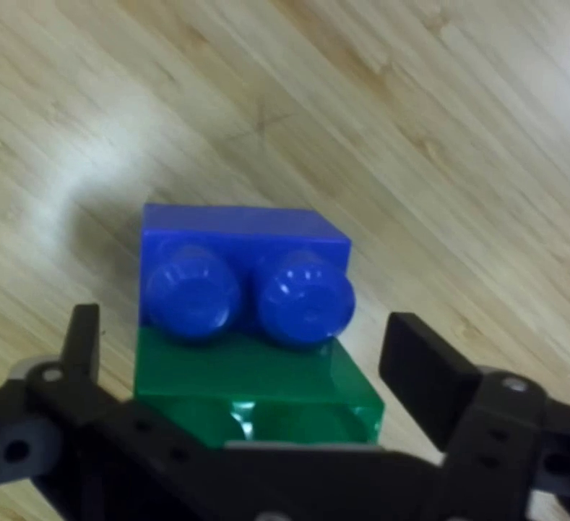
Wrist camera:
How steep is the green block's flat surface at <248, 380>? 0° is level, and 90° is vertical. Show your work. Normal (right, down, forward): (0.17, -0.90, -0.40)
Up: (0.20, 0.33, -0.92)
Result: 84°
